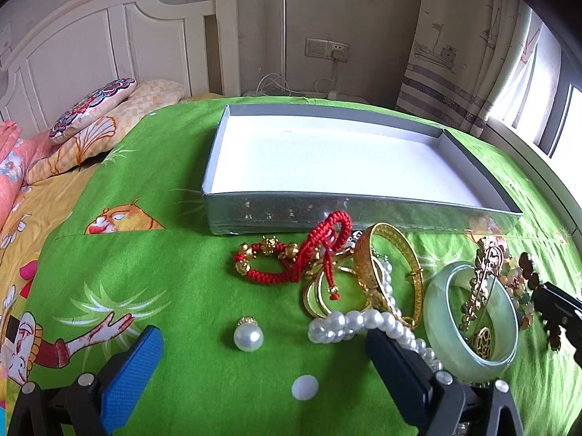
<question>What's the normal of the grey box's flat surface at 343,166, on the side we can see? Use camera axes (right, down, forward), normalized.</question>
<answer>[0.08, -0.70, -0.71]</answer>
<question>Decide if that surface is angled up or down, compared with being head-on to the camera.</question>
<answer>up</answer>
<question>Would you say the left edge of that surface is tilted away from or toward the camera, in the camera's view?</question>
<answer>toward</answer>
